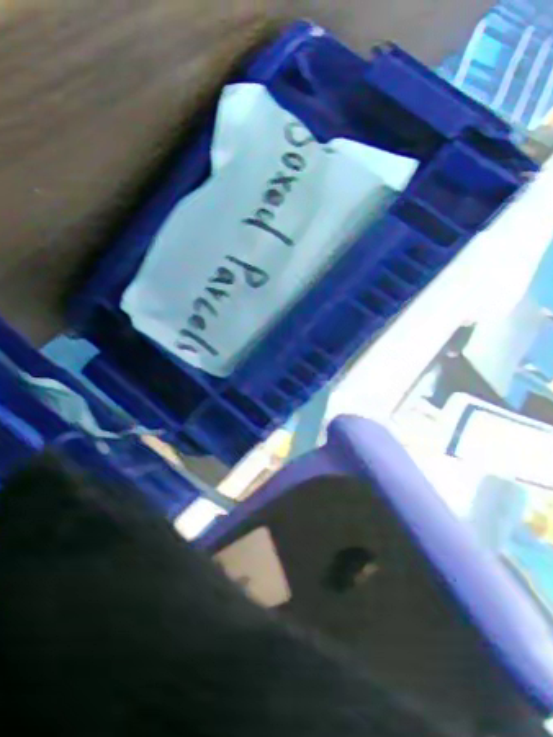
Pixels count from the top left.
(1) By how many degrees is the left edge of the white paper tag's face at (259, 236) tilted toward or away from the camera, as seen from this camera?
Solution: 7° away from the camera
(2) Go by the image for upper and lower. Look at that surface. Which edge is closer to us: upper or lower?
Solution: the upper edge
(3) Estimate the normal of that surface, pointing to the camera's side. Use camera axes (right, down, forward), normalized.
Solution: x=-0.11, y=0.28, z=-0.96
